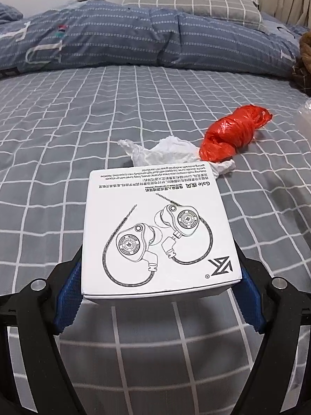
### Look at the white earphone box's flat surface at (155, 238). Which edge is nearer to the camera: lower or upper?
Lower.

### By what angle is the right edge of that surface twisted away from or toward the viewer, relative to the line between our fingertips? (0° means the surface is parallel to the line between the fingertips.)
1 degree toward.

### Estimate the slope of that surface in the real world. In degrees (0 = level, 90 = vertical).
9 degrees.

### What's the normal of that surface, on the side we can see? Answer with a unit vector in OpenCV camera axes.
x=-0.01, y=-0.52, z=-0.86

